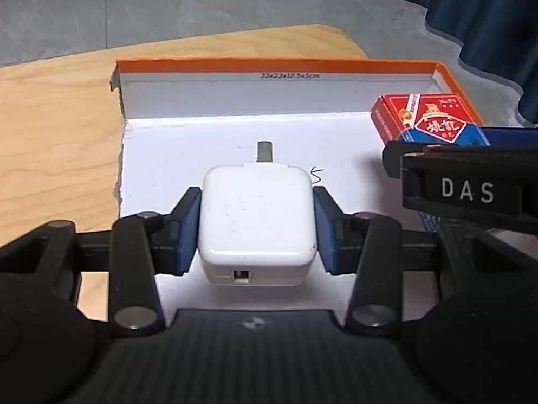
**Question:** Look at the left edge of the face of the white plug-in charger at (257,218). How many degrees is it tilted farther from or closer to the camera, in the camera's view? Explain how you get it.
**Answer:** Normal (right, down, forward): x=0.08, y=-0.51, z=-0.86
Result: Closer by 4°

